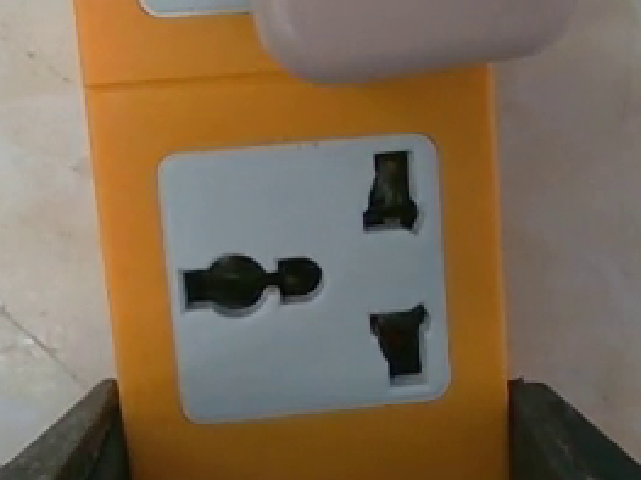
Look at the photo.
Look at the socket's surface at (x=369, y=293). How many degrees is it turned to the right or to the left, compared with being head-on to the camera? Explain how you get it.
Normal (right, down, forward): [0.07, 0.18, -0.98]
Result: right by 7°
